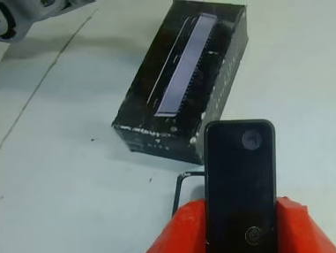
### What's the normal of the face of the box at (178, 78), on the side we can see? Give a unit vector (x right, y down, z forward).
(-0.29, -0.63, -0.72)

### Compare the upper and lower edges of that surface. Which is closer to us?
The lower edge

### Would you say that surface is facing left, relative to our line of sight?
Yes

